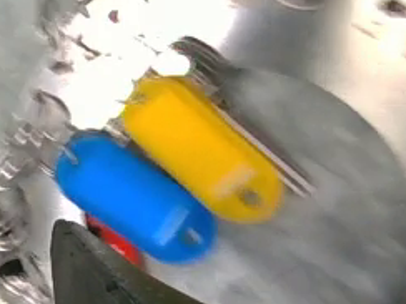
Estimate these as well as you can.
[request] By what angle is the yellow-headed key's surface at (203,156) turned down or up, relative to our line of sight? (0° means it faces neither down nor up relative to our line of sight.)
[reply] 20° down.
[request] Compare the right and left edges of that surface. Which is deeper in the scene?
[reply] Left.
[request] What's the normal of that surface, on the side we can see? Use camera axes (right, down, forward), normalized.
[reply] x=-0.23, y=0.33, z=-0.91
